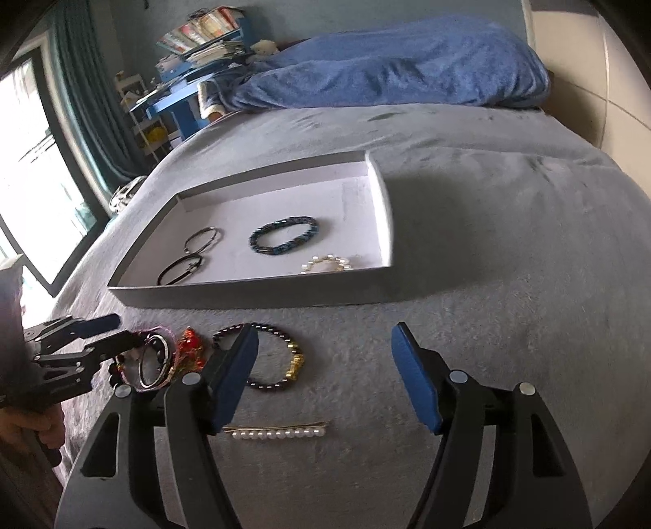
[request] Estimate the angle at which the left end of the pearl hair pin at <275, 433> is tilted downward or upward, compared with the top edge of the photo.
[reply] 3° downward
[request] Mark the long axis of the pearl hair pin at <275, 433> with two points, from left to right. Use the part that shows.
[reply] <223, 433> and <327, 428>
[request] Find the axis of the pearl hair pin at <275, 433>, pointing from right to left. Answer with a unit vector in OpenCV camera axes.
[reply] [-0.98, 0.20, 0.03]
